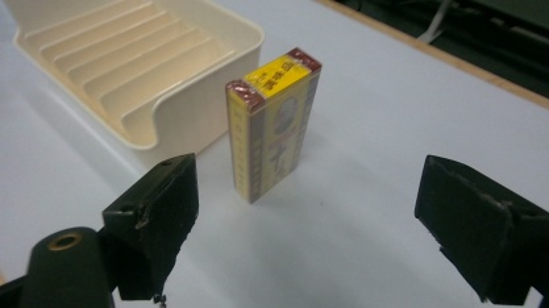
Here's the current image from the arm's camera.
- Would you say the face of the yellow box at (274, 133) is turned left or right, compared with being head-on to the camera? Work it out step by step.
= Normal (right, down, forward): x=0.67, y=0.64, z=-0.39
Result: right
